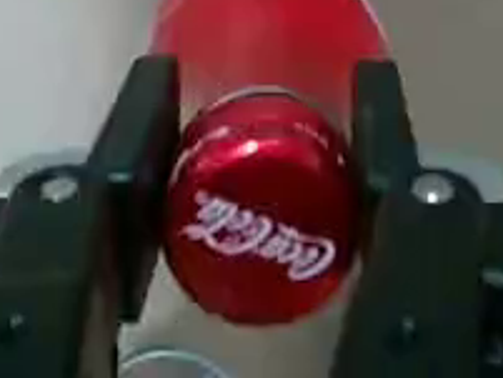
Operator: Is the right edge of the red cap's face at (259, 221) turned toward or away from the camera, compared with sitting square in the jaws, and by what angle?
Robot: Away from the camera by 3°.
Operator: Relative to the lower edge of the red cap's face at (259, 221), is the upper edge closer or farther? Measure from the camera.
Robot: Closer.
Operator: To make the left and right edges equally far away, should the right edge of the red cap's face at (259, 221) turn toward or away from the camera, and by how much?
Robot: Turn it away from the camera by 2°.
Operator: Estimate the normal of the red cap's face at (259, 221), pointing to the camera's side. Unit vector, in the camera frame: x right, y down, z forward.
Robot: x=-0.04, y=0.31, z=-0.95
